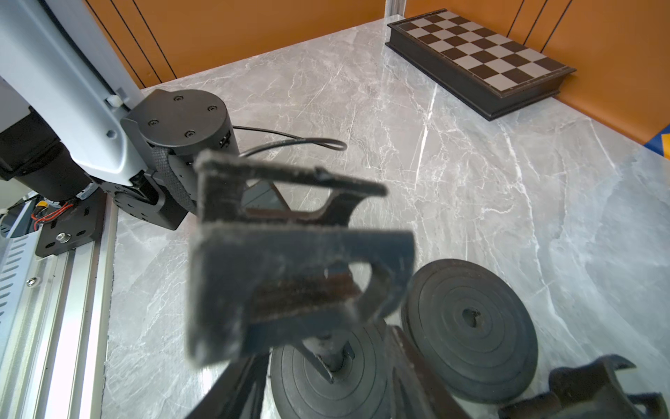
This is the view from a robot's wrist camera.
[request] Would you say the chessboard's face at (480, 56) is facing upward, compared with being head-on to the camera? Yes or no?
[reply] Yes
